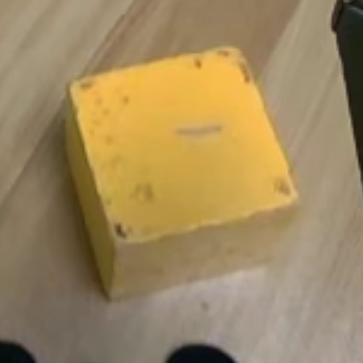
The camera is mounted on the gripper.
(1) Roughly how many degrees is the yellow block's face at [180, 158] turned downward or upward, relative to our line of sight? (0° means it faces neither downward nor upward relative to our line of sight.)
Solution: Upward by 22 degrees.
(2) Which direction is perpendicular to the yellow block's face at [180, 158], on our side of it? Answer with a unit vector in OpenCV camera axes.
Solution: [0.11, -0.35, -0.93]
